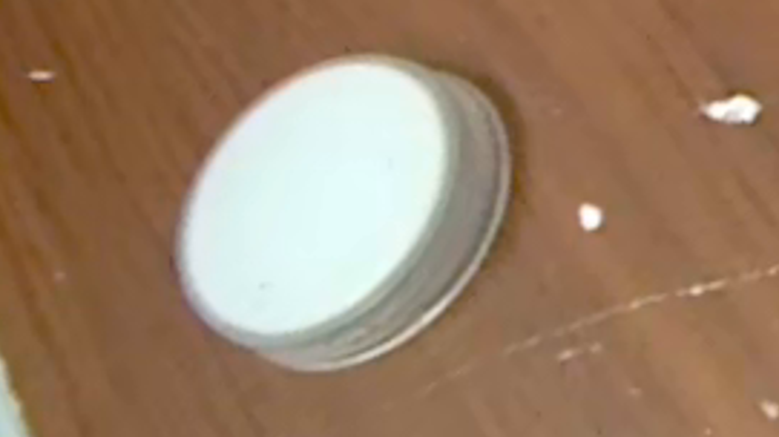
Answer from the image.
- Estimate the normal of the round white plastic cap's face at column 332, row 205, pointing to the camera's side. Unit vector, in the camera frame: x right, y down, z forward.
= x=-0.52, y=-0.33, z=-0.79
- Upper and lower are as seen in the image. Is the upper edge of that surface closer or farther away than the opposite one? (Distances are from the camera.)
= farther away
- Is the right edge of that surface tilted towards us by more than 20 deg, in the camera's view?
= yep
